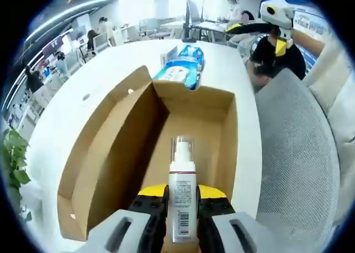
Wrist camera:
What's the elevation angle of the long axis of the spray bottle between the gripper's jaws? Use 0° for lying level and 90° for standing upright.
2°

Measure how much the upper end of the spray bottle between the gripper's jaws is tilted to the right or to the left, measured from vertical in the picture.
1° left

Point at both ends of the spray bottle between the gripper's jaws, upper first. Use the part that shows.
<181, 136> and <183, 243>

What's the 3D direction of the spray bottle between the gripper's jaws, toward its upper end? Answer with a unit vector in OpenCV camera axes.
x=0.00, y=-0.85, z=0.52

